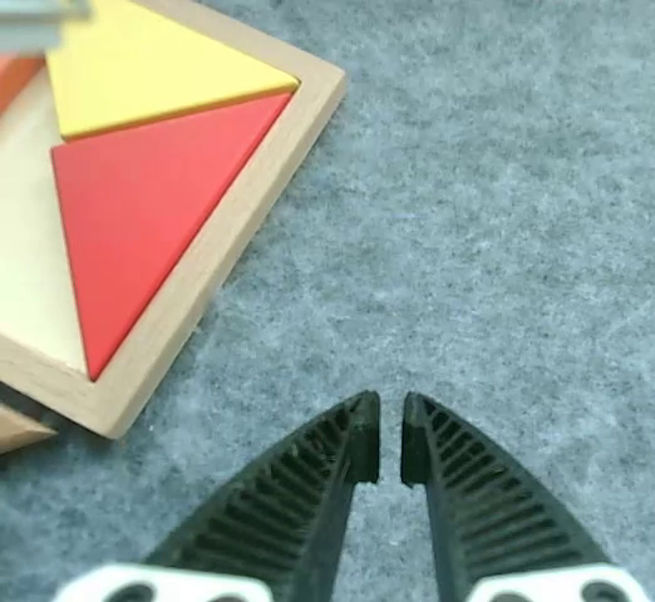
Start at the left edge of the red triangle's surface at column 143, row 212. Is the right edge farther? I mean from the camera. no
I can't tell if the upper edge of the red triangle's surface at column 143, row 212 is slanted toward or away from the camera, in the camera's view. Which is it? away
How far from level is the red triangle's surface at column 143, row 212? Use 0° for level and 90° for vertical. 1 degree
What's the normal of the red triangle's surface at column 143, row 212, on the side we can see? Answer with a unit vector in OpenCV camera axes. [-0.07, -0.30, -0.95]
